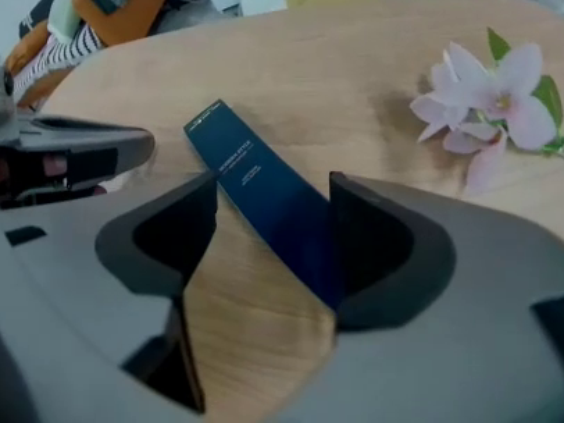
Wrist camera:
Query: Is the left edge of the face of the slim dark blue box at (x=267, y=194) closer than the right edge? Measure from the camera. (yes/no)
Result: No
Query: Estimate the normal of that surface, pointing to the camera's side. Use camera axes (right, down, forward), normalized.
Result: [-0.24, -0.03, -0.97]
